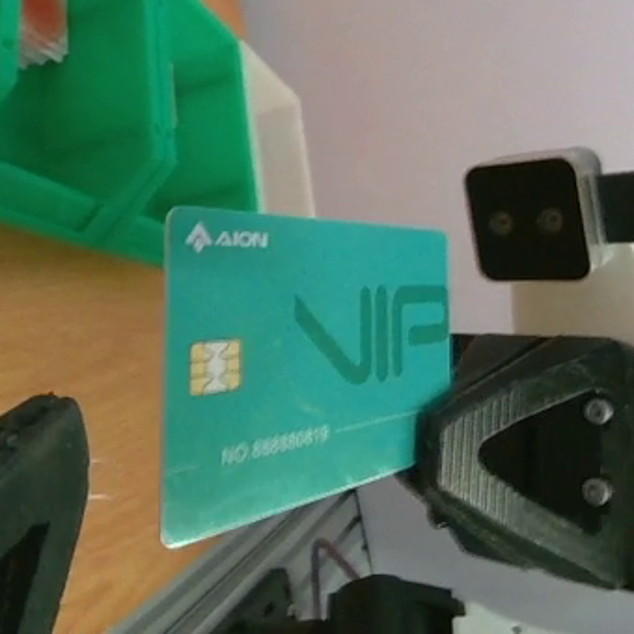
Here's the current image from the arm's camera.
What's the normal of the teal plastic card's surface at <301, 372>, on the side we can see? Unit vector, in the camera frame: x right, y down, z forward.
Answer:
(0.73, 0.04, -0.68)
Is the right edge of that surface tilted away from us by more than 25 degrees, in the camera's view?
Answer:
yes
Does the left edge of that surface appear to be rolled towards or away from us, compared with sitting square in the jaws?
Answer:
towards us
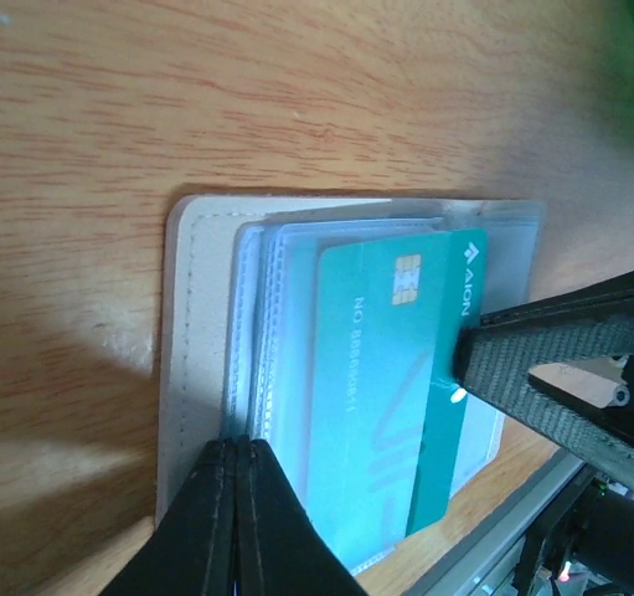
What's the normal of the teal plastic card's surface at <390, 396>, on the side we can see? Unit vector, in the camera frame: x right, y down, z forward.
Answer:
(0.65, 0.25, -0.71)
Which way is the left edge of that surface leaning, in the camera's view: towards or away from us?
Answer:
towards us
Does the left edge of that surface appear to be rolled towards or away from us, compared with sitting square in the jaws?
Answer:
towards us
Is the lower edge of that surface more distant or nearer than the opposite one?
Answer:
more distant
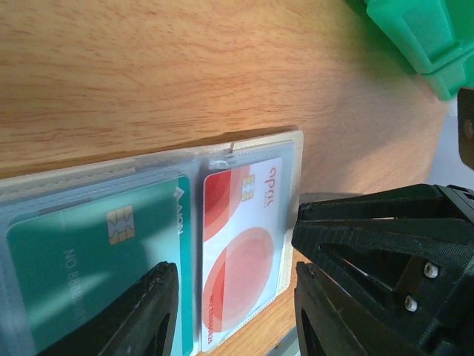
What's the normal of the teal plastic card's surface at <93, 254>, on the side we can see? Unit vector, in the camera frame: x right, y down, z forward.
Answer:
(0.72, 0.23, -0.66)
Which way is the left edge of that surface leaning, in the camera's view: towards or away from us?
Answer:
towards us
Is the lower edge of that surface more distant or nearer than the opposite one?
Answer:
more distant
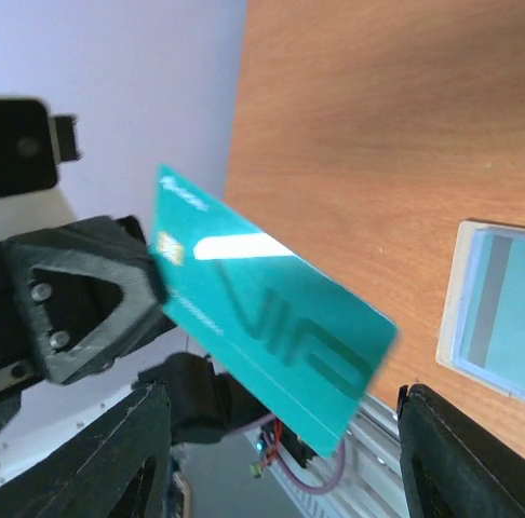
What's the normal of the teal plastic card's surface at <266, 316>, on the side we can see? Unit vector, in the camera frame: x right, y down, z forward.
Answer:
(-0.65, 0.28, -0.71)
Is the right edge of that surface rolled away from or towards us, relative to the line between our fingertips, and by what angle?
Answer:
towards us by 38 degrees
